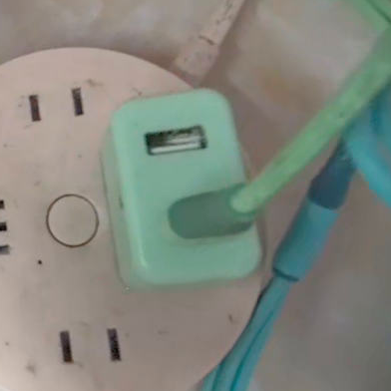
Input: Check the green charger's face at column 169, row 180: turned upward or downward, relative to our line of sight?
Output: Up.
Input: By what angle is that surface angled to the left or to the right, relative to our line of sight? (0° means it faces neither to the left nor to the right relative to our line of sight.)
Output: Right by 9°.
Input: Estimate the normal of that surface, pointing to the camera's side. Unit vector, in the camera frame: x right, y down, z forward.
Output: (0.19, -0.17, -0.97)
